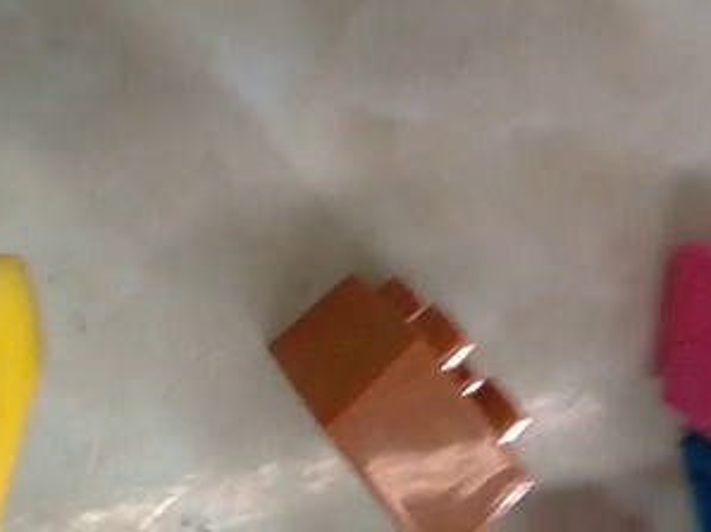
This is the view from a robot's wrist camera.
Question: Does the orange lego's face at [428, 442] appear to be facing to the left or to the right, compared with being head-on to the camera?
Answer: right

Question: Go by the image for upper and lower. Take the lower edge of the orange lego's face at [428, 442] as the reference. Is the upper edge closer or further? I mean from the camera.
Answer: closer

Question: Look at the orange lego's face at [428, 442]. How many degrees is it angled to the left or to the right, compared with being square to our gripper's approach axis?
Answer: 22 degrees right

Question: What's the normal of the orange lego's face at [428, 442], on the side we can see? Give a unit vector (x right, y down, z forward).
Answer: [0.29, 0.27, -0.92]

